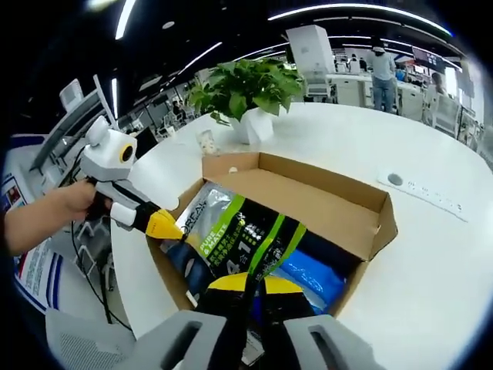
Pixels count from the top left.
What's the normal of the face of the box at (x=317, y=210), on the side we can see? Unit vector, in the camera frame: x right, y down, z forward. x=0.07, y=-0.95, z=-0.31
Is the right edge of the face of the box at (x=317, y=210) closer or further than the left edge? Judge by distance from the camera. Further
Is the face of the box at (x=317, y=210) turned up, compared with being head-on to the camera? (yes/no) Yes
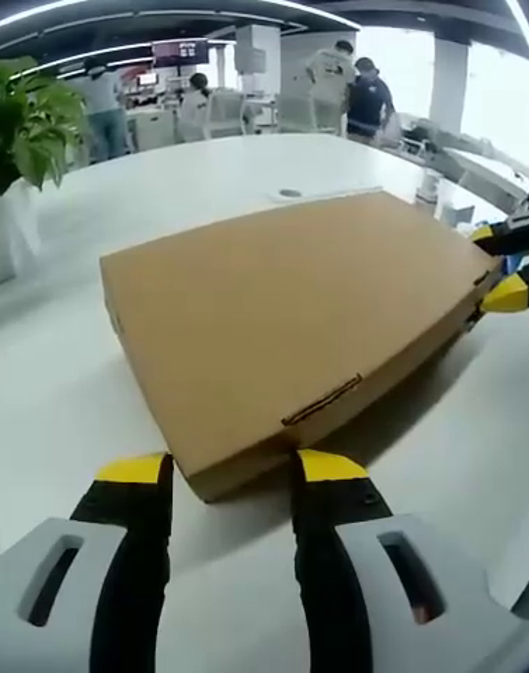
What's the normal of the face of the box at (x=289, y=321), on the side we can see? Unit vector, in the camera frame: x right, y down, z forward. x=0.06, y=-0.66, z=-0.75
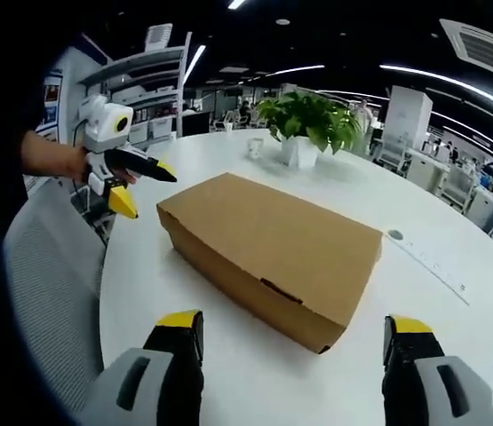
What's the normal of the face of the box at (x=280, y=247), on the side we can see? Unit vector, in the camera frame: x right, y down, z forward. x=-0.03, y=-0.85, z=-0.53
